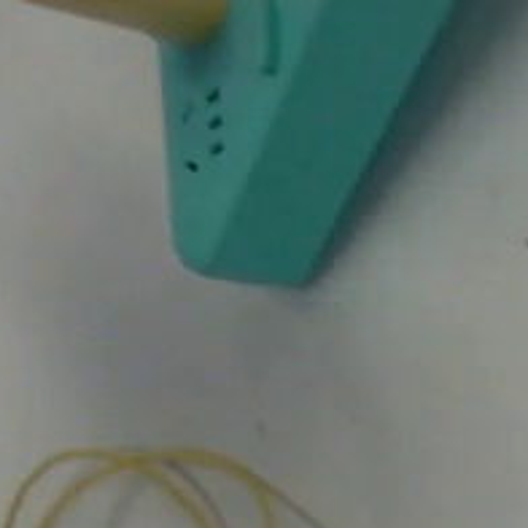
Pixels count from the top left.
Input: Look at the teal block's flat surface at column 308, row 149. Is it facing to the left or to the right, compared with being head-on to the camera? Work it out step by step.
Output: Normal (right, down, forward): (0.20, 0.65, -0.73)
Result: right
